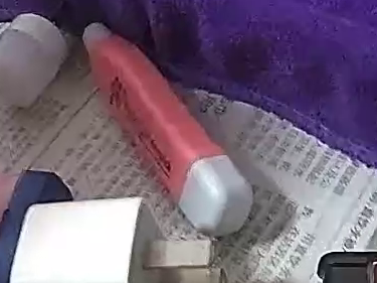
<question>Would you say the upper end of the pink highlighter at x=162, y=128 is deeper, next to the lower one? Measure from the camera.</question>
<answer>yes</answer>
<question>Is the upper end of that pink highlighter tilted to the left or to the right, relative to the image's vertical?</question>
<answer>left</answer>
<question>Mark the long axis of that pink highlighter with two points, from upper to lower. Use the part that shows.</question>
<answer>x=91, y=25 and x=237, y=230</answer>
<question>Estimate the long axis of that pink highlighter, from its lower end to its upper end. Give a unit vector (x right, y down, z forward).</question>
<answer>x=-0.47, y=-0.62, z=0.63</answer>
